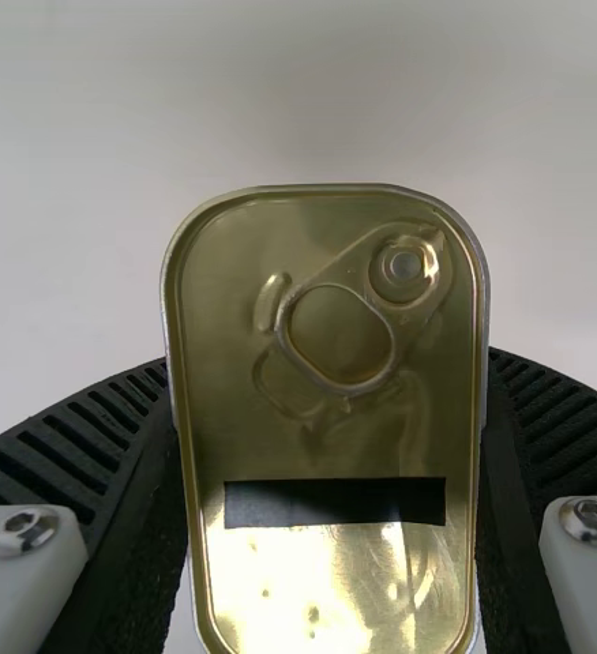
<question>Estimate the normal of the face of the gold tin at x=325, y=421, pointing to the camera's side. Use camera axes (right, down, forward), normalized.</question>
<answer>[-0.14, 0.14, -0.98]</answer>
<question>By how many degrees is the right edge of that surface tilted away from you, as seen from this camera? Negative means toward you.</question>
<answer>-5</answer>
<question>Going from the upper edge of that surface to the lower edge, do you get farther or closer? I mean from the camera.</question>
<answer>Farther.</answer>
